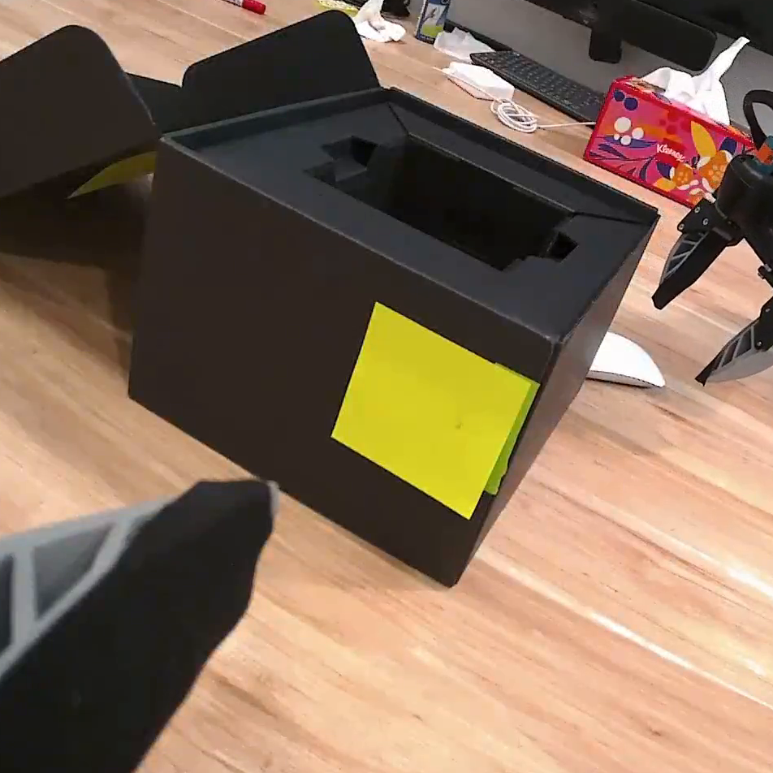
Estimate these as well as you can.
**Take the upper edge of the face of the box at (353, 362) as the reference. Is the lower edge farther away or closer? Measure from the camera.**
Farther away.

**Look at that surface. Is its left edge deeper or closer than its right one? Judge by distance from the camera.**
Deeper.

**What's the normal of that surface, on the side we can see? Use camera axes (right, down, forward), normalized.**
[-0.48, 0.43, -0.76]

